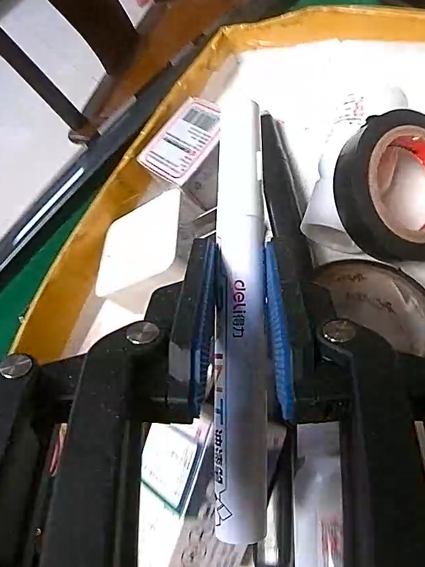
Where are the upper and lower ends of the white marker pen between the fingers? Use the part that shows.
<241, 98> and <242, 545>

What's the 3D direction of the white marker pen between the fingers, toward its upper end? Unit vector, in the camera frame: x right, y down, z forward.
[0.02, -0.99, 0.13]

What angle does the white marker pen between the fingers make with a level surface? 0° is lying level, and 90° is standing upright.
9°

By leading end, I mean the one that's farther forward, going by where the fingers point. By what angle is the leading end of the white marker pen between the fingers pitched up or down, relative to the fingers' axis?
up by 48°

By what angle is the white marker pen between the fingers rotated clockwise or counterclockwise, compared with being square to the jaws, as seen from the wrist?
0°

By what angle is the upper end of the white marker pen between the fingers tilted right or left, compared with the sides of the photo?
0°

